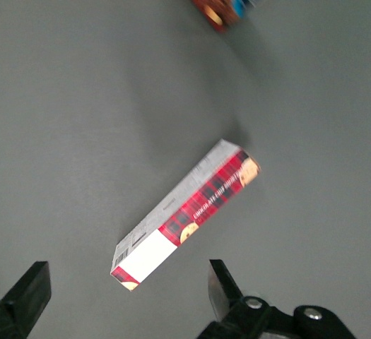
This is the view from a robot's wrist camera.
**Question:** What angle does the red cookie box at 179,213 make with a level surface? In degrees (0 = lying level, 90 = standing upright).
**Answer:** 2 degrees

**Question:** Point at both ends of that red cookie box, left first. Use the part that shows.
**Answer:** 113,276 and 245,151

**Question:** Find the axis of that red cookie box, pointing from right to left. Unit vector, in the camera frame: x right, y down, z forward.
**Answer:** [-0.71, 0.70, 0.01]

